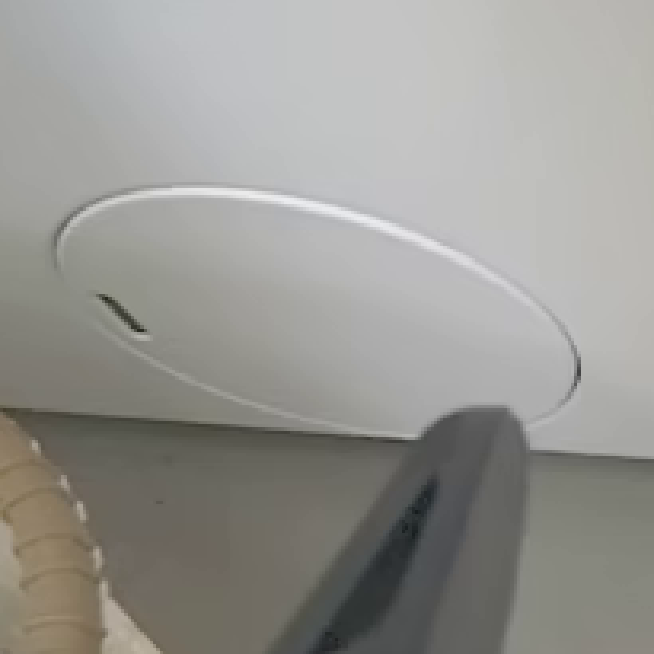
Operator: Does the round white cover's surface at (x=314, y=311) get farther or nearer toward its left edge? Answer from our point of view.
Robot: farther
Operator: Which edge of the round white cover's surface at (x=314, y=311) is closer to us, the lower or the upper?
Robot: upper
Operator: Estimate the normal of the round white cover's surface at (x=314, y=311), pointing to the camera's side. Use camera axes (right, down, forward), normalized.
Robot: (-0.27, 0.87, -0.40)
